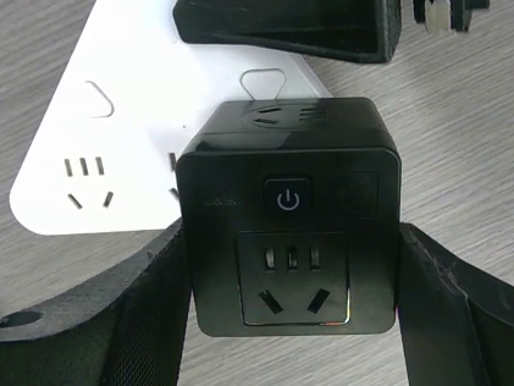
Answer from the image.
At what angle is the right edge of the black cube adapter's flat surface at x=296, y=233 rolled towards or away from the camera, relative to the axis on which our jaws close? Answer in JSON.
{"direction": "towards", "degrees": 2}

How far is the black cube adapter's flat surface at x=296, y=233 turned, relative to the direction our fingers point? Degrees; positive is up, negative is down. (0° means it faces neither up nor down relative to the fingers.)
31

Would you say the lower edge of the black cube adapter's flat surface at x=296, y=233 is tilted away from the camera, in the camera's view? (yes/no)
Yes

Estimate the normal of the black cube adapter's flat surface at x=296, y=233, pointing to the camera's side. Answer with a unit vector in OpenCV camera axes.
(-0.12, 0.36, -0.93)

